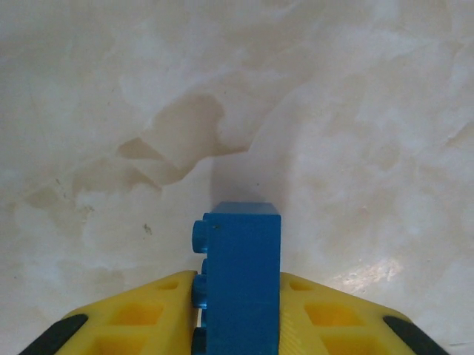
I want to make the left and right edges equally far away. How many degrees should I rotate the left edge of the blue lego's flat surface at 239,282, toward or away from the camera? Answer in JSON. {"turn": "toward", "degrees": 2}
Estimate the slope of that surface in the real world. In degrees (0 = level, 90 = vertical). 10 deg
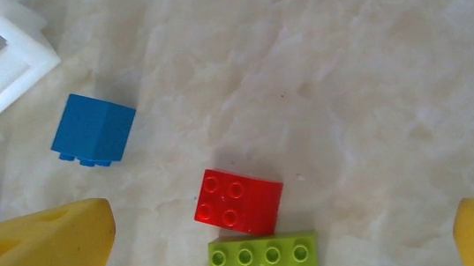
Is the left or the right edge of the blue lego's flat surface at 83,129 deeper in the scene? left
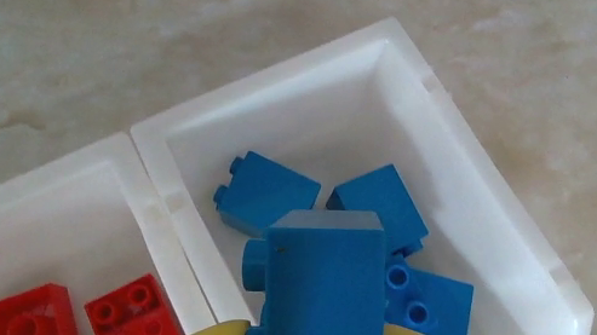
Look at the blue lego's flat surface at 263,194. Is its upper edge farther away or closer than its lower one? farther away
